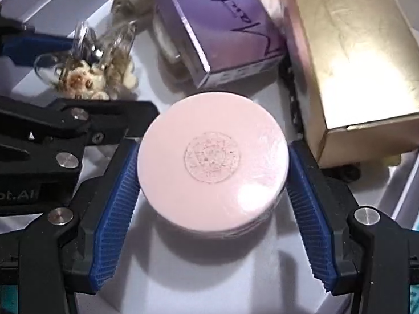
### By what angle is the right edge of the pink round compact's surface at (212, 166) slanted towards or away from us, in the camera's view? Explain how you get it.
Normal (right, down, forward): x=-0.13, y=-0.36, z=-0.92
Result: 8° towards

